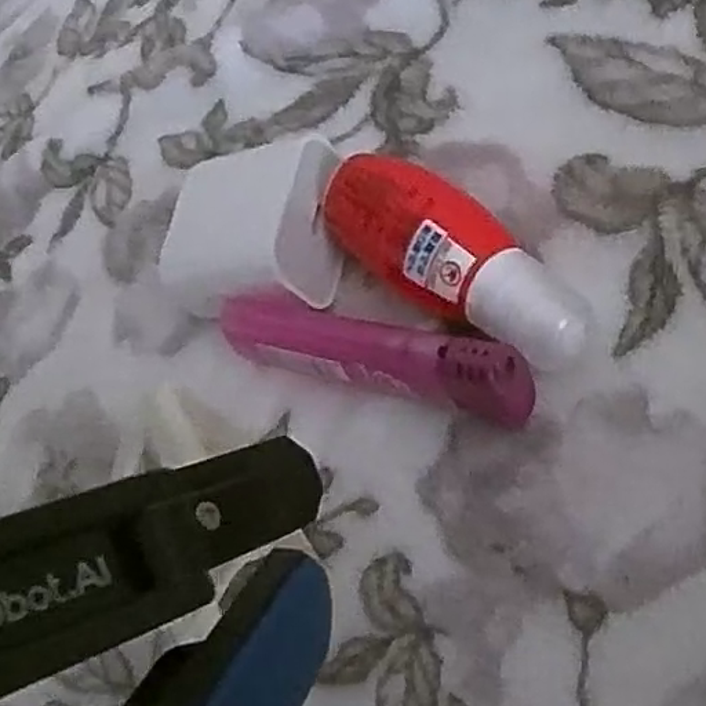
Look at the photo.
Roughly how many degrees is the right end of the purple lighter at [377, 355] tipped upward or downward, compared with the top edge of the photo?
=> Downward by 13°
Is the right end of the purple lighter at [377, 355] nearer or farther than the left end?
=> Nearer
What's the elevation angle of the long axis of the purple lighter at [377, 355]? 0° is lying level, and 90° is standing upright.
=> 1°
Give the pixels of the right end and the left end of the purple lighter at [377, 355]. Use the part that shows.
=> [538, 390] and [218, 318]
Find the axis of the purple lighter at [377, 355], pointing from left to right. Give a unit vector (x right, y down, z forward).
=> x=0.77, y=0.17, z=-0.61
